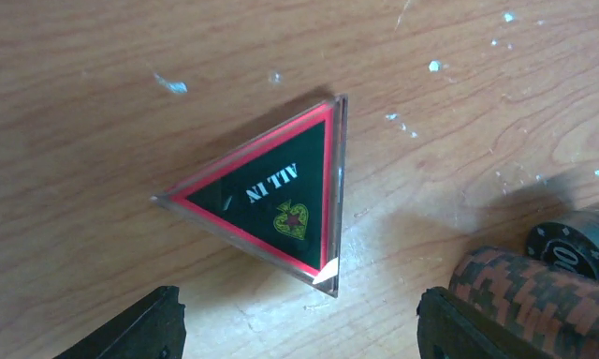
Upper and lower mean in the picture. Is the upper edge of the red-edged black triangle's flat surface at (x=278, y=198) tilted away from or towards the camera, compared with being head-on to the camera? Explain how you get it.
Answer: Normal (right, down, forward): (0.24, 0.10, -0.96)
Result: Towards the camera.
